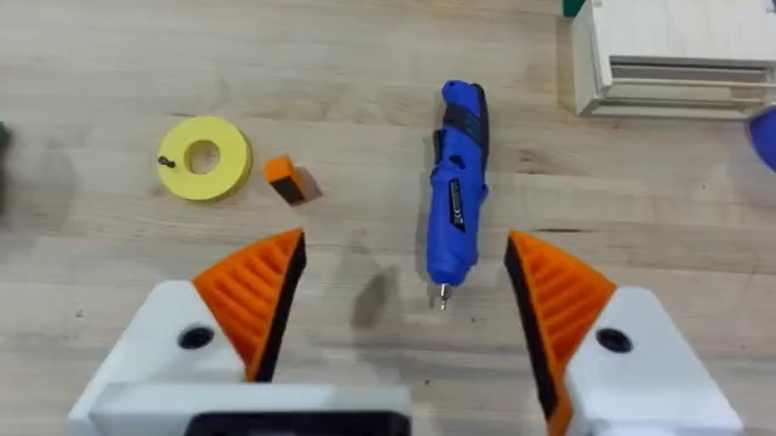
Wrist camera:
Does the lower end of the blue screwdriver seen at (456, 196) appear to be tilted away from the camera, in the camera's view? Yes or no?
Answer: No.
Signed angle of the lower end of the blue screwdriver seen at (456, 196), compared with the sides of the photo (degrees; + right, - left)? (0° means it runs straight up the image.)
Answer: -6
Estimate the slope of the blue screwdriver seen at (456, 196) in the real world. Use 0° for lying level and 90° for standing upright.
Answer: 2 deg.
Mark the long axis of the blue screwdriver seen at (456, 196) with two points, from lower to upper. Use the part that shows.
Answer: (445, 309) and (468, 81)
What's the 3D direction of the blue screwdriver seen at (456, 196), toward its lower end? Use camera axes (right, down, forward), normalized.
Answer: [-0.13, 0.96, -0.24]
